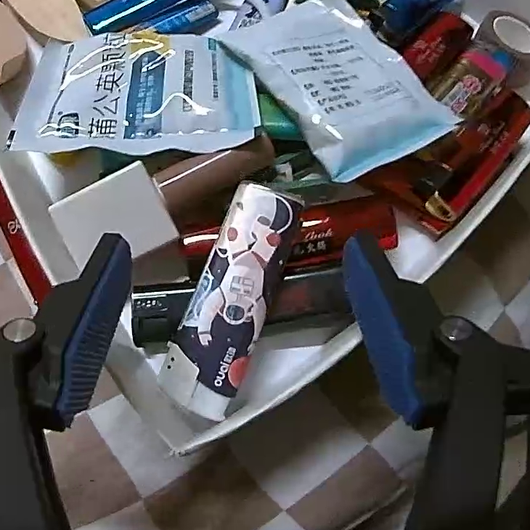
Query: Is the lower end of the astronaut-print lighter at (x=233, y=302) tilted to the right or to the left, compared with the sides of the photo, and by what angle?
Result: 23 degrees left
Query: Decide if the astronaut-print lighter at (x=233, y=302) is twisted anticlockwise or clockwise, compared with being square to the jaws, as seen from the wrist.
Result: clockwise
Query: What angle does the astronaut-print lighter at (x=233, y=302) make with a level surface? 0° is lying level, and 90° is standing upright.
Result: 5 degrees
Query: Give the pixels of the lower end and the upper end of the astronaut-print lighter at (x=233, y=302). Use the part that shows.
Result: (x=186, y=411) and (x=277, y=191)
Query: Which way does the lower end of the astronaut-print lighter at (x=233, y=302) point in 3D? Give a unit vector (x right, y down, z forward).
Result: x=-0.35, y=0.92, z=-0.20
